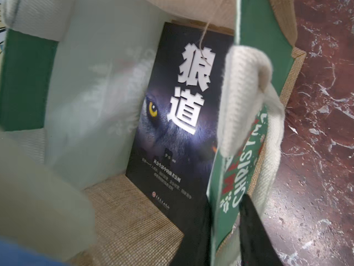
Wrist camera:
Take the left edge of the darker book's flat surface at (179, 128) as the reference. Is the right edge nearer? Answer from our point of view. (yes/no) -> yes
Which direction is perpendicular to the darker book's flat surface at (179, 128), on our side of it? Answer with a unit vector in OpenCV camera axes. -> x=-0.68, y=0.06, z=-0.73
